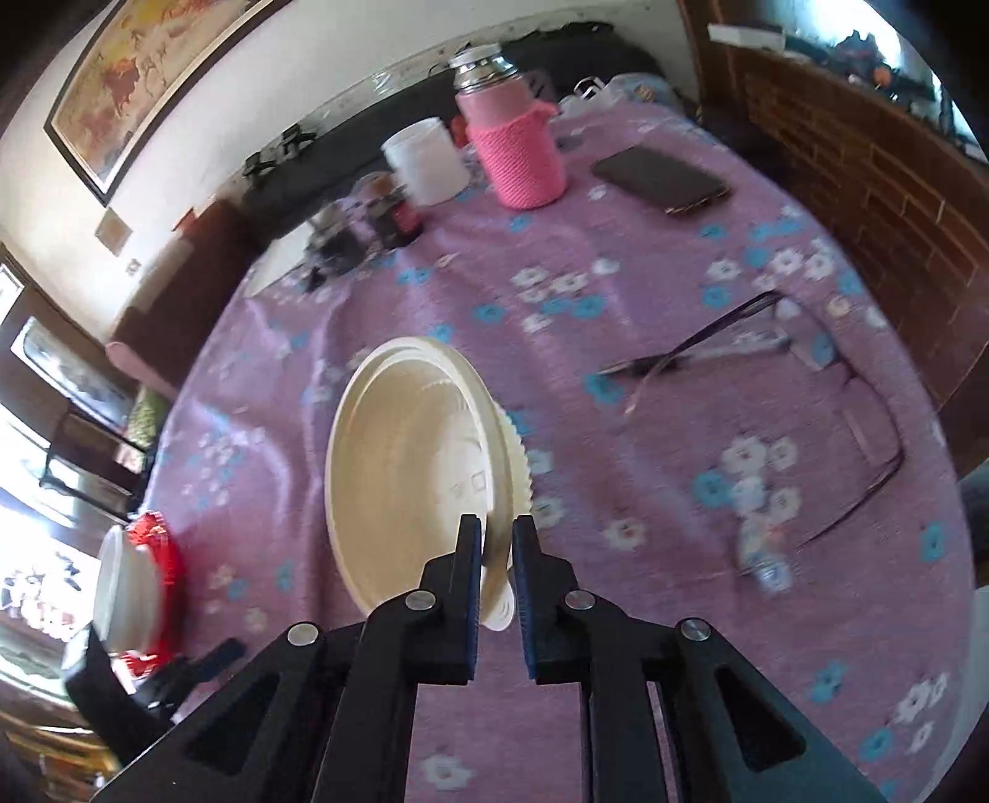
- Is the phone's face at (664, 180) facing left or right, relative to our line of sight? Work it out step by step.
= Normal (right, down, forward): (-0.46, -0.48, -0.75)
Result: left
